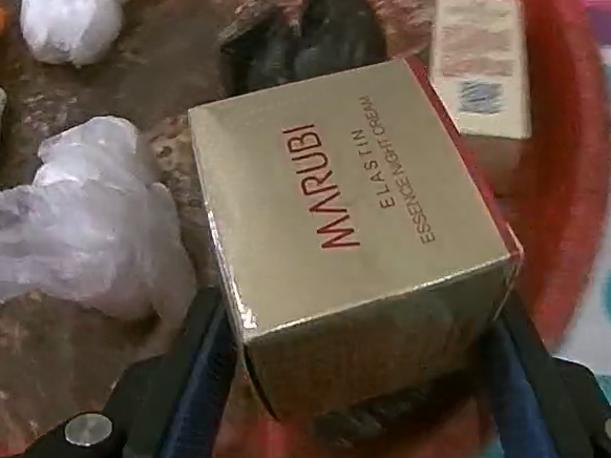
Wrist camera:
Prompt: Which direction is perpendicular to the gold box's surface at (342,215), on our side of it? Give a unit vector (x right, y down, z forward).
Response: [-0.05, -0.46, -0.89]

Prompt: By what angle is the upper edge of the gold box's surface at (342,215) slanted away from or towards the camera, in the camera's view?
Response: Away by 28°

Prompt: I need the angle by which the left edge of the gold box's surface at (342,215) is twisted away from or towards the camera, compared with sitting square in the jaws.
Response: Towards by 1°

